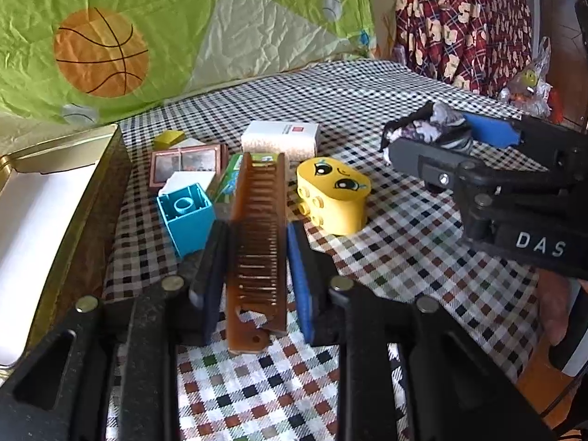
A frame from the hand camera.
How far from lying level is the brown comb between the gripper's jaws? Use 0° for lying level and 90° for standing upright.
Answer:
18 deg
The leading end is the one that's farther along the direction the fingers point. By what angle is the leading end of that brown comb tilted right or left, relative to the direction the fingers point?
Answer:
right by 1 deg
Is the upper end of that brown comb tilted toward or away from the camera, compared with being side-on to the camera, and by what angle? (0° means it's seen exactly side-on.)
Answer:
away by 26 deg
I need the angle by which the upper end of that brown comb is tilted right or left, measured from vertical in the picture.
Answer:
0 deg
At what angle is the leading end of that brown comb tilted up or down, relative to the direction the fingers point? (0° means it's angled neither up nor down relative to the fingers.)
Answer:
up by 33 deg
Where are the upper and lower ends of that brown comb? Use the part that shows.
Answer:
(258,153) and (257,353)
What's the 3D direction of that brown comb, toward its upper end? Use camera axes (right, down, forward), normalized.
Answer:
x=-0.07, y=-0.87, z=0.48
